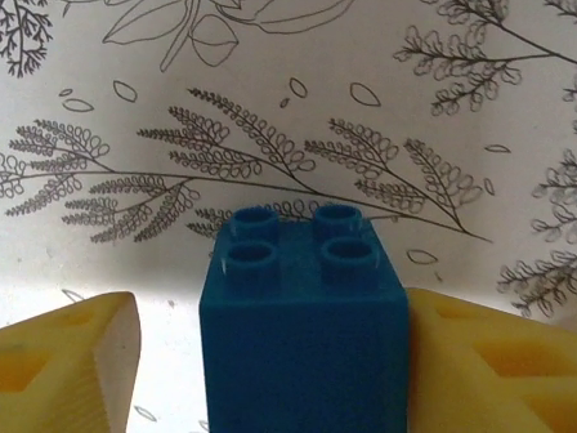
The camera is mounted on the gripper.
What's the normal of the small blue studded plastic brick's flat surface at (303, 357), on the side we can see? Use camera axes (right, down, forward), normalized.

x=0.07, y=0.33, z=-0.94

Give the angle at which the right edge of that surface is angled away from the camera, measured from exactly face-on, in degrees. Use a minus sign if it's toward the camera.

6

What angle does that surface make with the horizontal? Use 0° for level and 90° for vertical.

3 degrees.

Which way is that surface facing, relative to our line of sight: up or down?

Down.

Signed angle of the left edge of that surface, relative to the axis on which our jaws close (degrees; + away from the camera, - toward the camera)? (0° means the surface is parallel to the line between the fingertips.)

0

